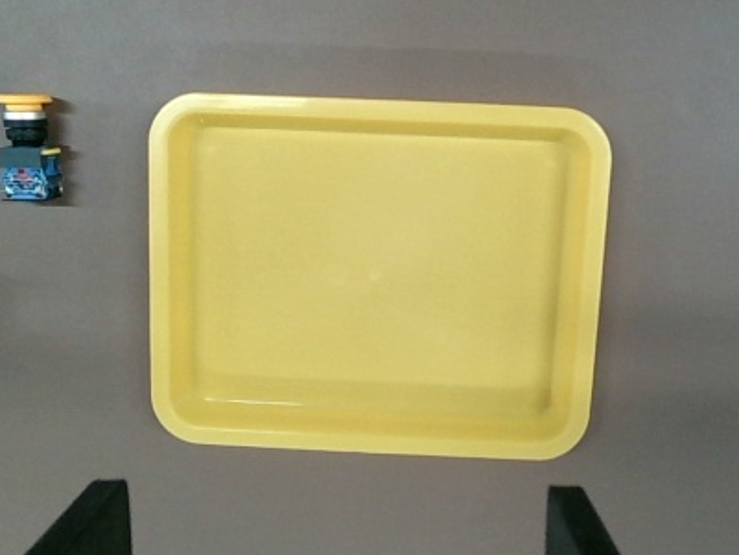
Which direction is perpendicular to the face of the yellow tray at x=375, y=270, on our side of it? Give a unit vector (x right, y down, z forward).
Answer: (-0.06, 0.20, -0.98)
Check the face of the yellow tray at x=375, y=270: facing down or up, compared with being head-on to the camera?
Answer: Down.
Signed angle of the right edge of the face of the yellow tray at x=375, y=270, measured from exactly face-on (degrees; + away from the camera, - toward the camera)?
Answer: -3
